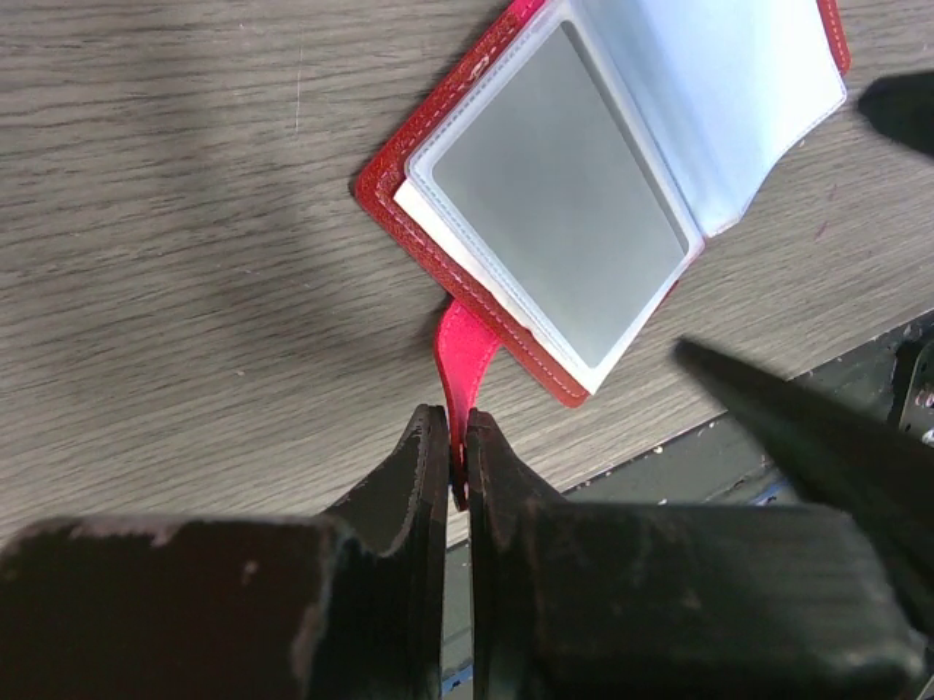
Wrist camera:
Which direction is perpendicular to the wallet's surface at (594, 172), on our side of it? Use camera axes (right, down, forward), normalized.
(0.46, 0.32, -0.83)
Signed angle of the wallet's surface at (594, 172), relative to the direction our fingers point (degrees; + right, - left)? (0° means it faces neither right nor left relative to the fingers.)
30
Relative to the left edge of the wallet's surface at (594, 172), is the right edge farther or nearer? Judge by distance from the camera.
Farther
